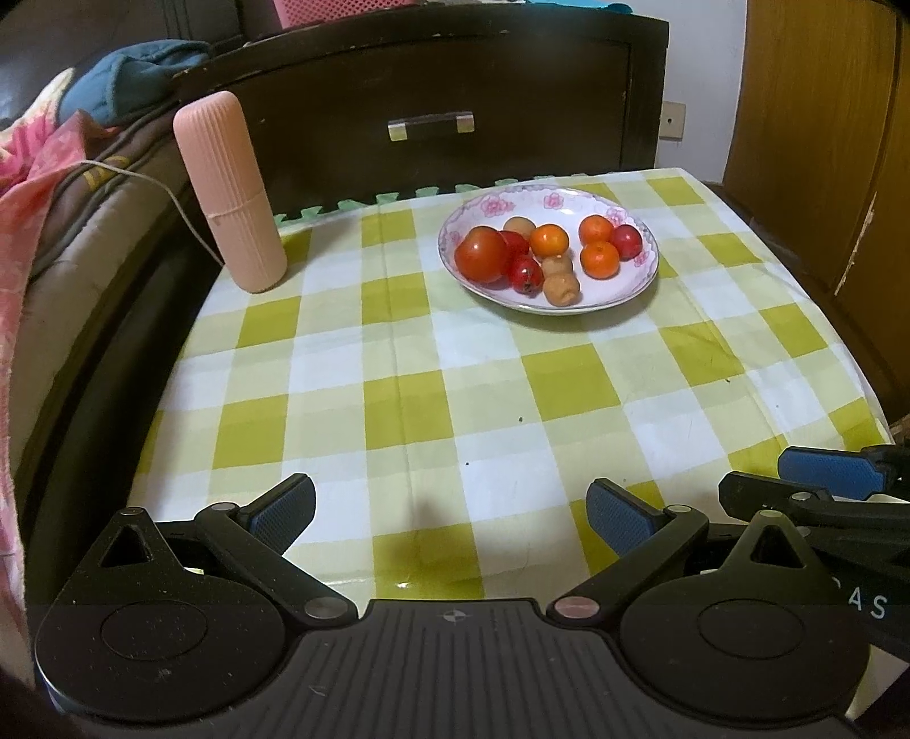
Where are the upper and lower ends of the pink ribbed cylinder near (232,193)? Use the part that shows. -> (204,97) and (266,289)
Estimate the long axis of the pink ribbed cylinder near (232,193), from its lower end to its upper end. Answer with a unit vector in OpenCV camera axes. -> [-0.03, -0.66, -0.75]
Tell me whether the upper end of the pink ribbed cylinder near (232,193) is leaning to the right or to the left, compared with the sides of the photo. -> left
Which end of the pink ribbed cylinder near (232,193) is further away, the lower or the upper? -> lower
